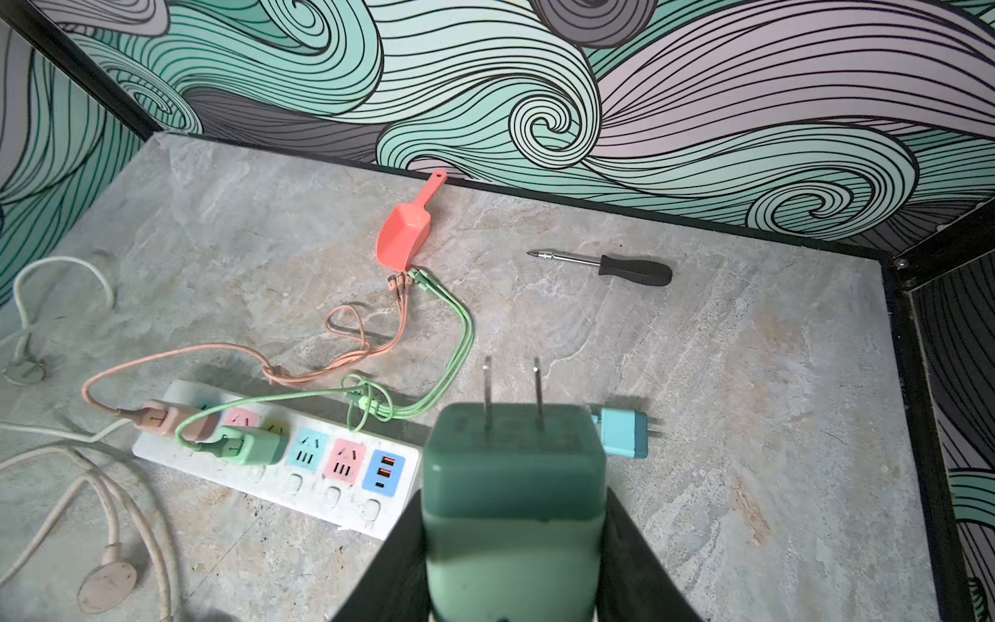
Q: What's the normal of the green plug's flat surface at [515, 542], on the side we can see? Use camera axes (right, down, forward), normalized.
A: x=-0.05, y=0.19, z=-0.98
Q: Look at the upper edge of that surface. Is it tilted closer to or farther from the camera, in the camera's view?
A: closer
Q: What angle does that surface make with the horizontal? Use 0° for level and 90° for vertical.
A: 35°
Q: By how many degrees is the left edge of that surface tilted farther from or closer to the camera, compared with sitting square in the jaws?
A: 1° farther
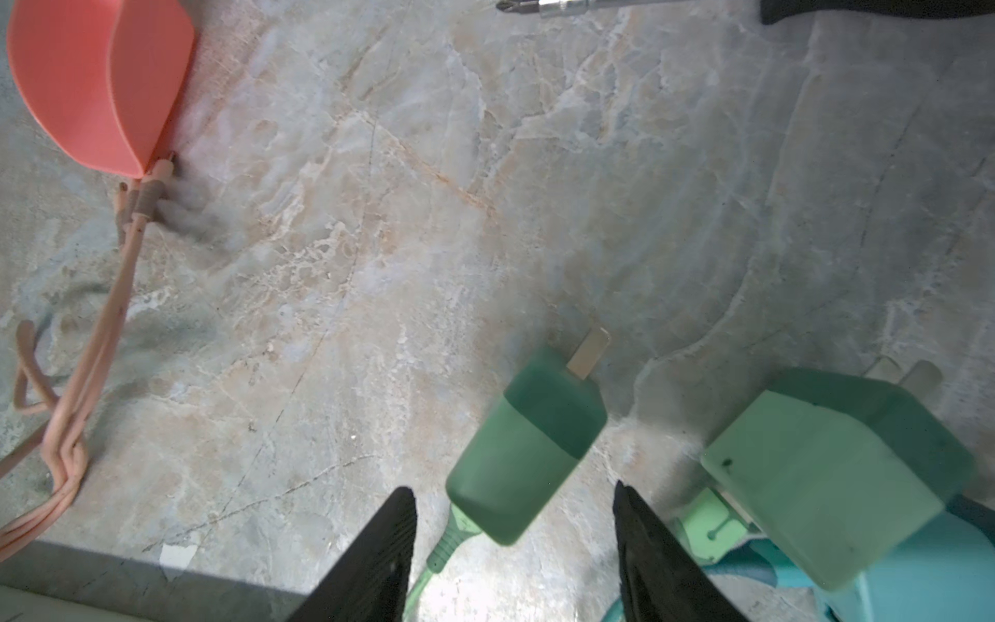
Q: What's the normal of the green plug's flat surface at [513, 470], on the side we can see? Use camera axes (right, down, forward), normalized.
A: x=-0.23, y=0.05, z=-0.97
